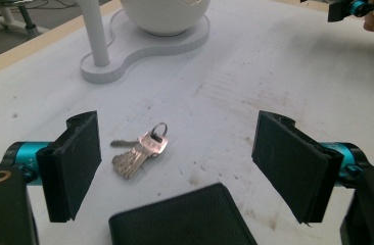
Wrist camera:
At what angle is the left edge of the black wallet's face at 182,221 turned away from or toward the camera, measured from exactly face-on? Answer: Toward by 6 degrees
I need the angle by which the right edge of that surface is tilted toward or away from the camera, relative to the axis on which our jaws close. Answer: Away by 1 degree
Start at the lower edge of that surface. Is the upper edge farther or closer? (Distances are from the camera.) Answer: Farther
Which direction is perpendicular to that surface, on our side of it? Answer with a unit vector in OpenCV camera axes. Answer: [0.11, -0.67, -0.74]
